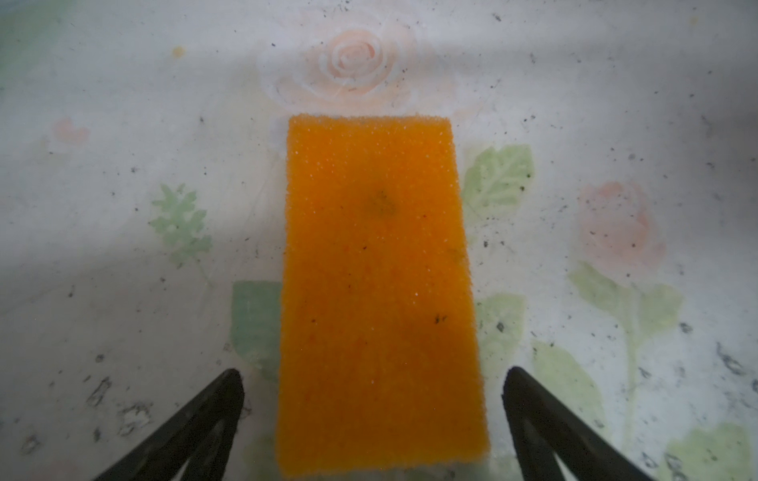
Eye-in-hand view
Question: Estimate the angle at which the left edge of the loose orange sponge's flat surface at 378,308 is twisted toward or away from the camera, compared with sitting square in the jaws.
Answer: Toward by 4°.

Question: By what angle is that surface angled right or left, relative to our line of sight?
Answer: Right by 6°.

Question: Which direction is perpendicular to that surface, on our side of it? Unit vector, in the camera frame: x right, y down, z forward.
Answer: x=0.10, y=-0.19, z=-0.98

